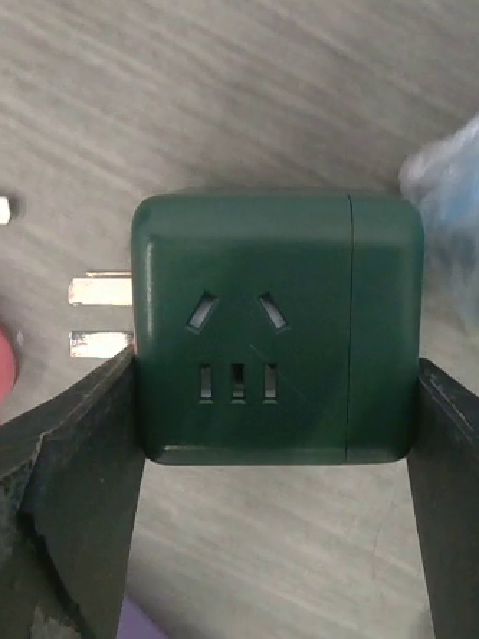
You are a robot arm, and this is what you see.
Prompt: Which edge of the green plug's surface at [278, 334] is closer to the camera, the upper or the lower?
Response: upper

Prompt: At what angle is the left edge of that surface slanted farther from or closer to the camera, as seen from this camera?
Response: 0 degrees

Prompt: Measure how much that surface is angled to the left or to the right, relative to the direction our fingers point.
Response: 2 degrees right

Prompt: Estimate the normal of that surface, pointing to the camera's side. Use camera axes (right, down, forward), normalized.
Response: [-0.06, 0.22, -0.97]

